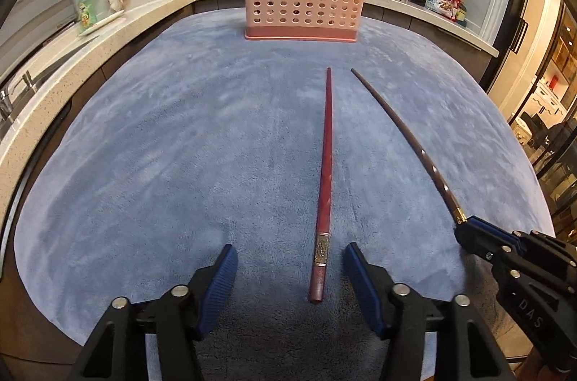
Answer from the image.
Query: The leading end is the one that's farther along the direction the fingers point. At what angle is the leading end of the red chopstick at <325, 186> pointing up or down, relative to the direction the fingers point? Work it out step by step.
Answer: Ends: upper <328, 67>; lower <315, 303>
Axis, lower to upper (right, down, forward): x=0.14, y=-0.84, z=0.52
Fingers: x=-0.01, y=-0.27, z=0.96
Result: 42 degrees up.
